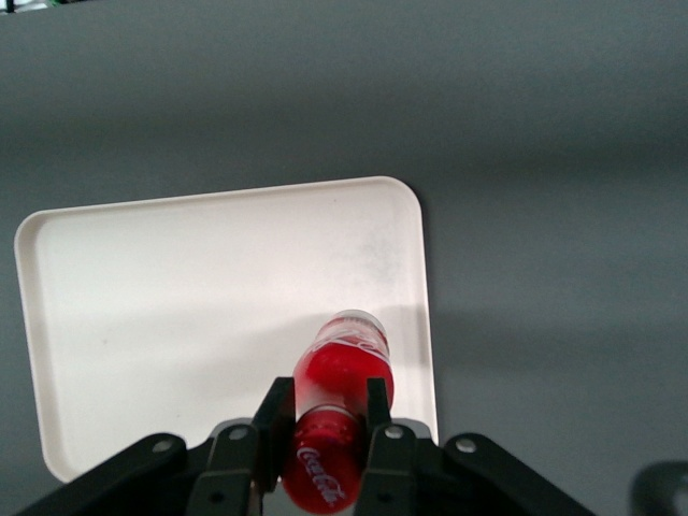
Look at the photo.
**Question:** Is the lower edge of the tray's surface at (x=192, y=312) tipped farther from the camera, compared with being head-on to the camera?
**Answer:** Yes

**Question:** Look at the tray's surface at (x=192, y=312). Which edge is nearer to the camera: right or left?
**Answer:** The right edge

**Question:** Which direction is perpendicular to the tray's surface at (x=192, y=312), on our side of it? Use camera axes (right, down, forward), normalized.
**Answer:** x=-0.11, y=0.07, z=-0.99

